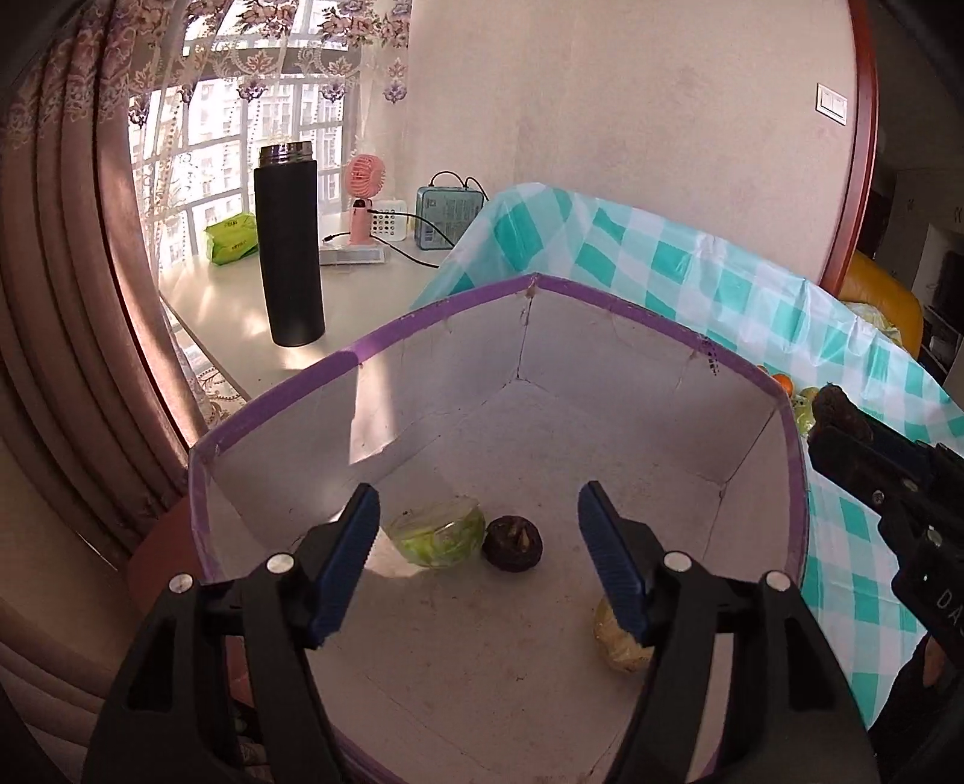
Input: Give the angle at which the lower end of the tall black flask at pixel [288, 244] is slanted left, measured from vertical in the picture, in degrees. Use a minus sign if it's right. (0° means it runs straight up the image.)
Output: -3
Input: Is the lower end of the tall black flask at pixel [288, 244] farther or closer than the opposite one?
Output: Farther.
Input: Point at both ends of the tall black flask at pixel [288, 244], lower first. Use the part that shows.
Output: [299, 347] and [288, 142]
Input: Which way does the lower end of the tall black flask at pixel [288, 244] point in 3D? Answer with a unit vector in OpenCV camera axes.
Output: (-0.12, 0.80, 0.58)
